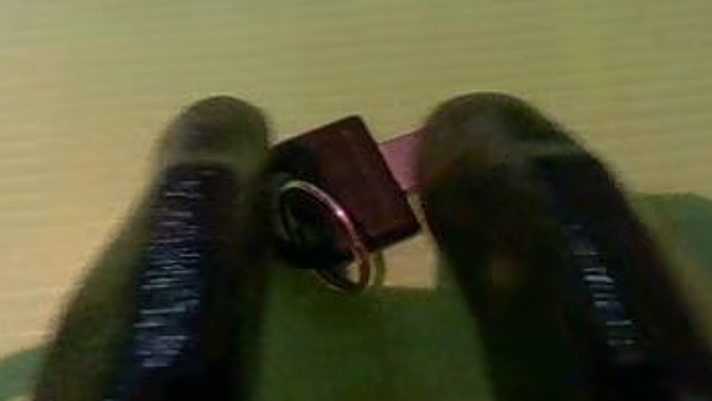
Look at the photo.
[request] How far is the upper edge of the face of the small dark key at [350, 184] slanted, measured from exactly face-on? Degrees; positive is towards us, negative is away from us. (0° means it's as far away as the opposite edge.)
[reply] -35
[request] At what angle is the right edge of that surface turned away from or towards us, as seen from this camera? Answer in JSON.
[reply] {"direction": "away", "degrees": 5}
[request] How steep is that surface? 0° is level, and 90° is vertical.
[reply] 11 deg.
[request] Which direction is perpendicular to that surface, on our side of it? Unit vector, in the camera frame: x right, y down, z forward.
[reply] [0.07, -0.55, -0.83]
